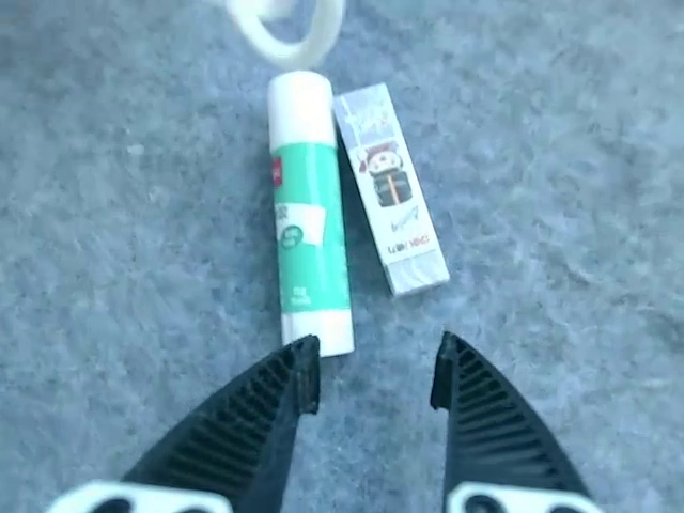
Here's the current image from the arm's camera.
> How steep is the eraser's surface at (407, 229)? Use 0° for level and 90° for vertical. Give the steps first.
Normal (right, down, forward): [-0.08, -0.12, -0.99]
Up: [-0.14, -0.15, -0.98]
Result: 4 degrees
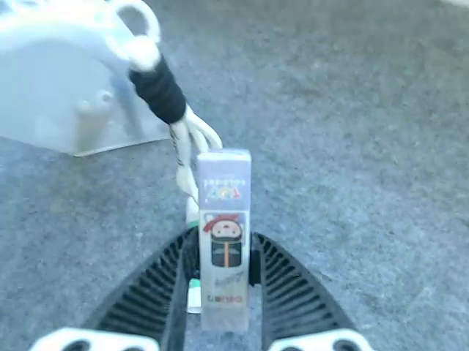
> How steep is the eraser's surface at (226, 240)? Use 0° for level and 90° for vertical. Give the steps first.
Normal (right, down, forward): [-0.07, 0.22, -0.97]
Up: [-0.17, -0.51, -0.84]
Result: 44 degrees
